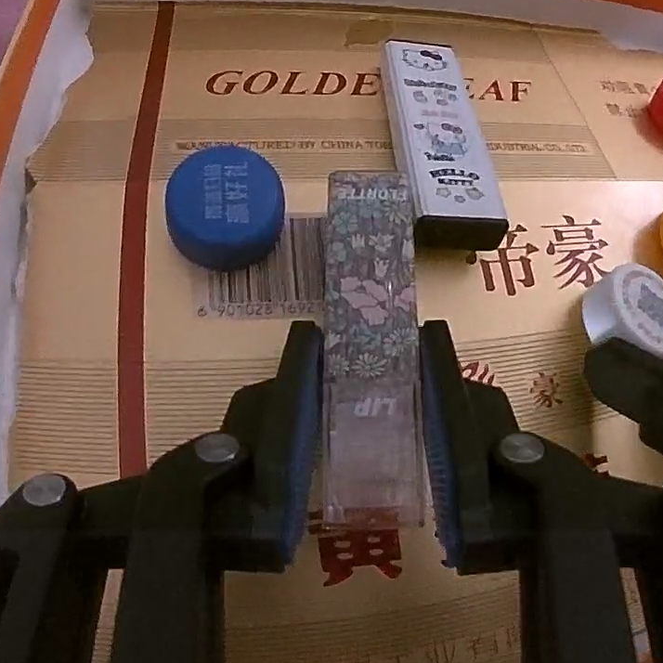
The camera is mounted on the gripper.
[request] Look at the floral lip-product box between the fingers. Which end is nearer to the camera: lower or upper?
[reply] the lower end
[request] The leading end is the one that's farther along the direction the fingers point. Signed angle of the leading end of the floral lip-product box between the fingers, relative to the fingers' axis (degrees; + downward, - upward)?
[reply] -42
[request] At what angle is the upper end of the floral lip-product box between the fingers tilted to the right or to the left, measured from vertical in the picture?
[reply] to the left by 1°
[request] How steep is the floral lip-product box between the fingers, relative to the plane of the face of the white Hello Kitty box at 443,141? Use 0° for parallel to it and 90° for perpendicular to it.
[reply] 10°
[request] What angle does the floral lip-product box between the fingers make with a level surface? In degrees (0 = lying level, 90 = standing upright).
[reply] 3°
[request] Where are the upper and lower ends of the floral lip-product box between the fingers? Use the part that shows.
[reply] 368,170 and 377,528
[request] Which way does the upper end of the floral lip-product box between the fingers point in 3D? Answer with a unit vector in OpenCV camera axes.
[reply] (0.01, -0.95, 0.32)
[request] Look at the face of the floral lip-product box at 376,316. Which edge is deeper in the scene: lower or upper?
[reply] the upper edge
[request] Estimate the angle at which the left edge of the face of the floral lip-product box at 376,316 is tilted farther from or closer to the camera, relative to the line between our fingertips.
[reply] closer to the camera by 6°
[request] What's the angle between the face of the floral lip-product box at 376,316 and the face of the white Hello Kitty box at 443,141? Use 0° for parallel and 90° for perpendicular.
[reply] 10°
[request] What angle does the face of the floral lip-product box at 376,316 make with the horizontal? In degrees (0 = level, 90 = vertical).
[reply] 4°
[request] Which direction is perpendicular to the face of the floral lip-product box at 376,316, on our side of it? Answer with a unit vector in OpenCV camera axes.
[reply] (0.06, -0.33, -0.94)
